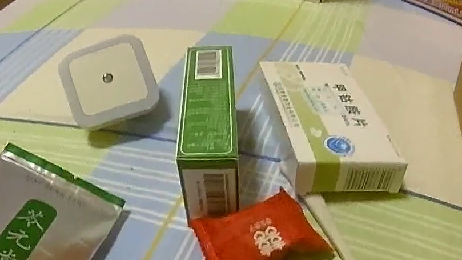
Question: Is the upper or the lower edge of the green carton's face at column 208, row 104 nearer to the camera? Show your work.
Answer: Normal (right, down, forward): [-0.04, -0.77, -0.64]
Result: Lower

